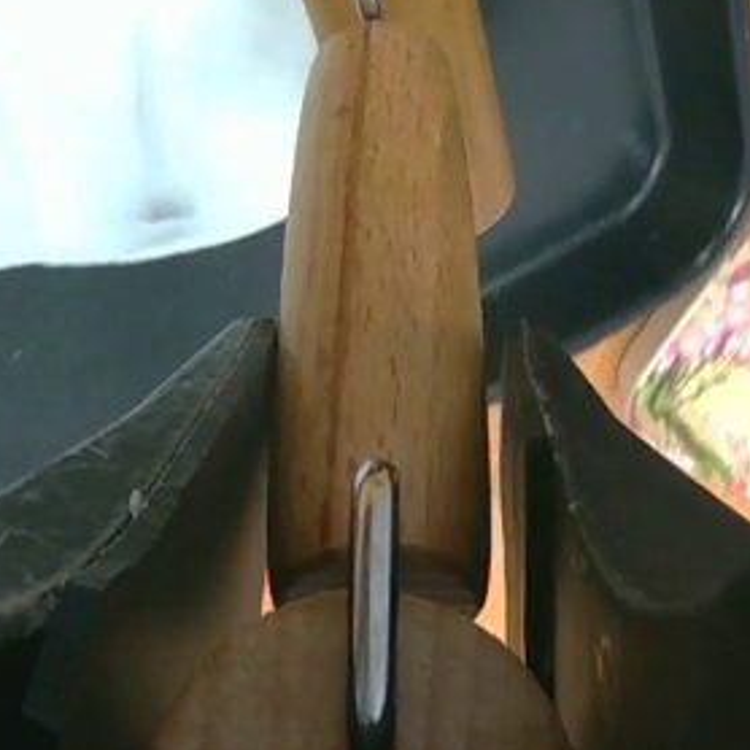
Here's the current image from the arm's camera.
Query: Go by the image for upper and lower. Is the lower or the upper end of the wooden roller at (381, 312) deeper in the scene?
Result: Upper
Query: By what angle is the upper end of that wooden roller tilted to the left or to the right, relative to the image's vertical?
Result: 2° right
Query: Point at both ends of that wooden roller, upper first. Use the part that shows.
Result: (392, 22) and (369, 613)
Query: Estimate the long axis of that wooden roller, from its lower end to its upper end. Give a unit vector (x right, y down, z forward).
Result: [0.03, -0.80, 0.60]
